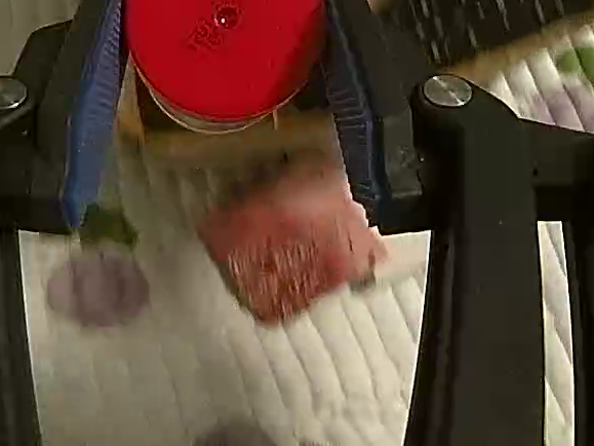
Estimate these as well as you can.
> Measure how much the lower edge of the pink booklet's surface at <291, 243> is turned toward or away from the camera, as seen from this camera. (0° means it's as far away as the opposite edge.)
3° away
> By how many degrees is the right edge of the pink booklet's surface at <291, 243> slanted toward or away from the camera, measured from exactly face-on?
5° toward
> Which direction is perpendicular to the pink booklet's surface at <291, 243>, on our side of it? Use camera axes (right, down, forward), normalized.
[-0.09, 0.02, -1.00]
